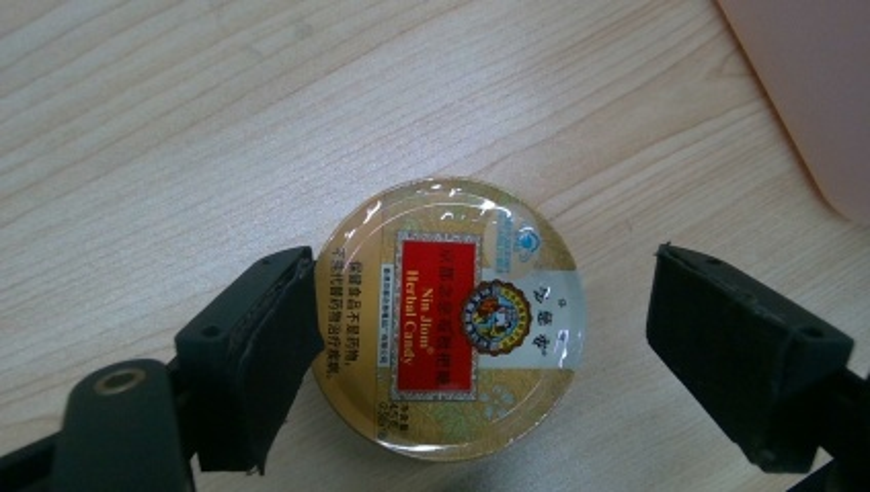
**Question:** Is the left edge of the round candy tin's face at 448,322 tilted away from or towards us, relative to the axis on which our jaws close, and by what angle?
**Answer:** towards us by 7°

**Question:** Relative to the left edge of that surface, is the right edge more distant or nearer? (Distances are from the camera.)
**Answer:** more distant

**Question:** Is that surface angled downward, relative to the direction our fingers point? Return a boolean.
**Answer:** false

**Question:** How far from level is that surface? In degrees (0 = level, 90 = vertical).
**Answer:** 1°

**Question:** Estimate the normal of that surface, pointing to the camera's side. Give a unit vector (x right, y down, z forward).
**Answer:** (0.12, -0.05, -0.99)

